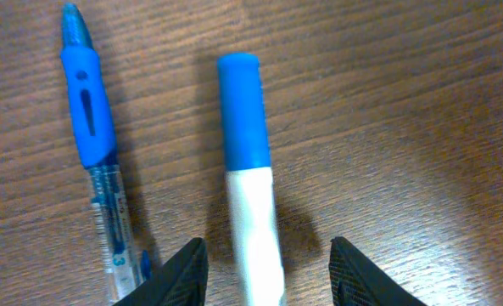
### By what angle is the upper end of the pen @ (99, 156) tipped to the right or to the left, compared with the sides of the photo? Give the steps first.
Ends: upper (71, 3); lower (125, 297)
Result: 10° left

